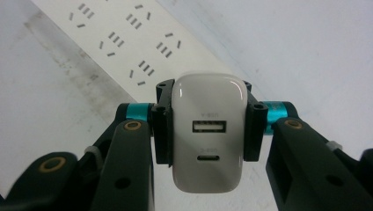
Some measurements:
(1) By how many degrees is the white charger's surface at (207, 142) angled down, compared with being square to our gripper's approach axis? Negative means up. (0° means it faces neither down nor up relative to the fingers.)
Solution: -7
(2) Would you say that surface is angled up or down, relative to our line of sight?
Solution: Down.
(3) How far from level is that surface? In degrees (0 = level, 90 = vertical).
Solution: 11°.
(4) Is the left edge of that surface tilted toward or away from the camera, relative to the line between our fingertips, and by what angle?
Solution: 1° away.
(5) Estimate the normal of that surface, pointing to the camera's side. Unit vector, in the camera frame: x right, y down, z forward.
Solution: x=-0.02, y=0.17, z=-0.99
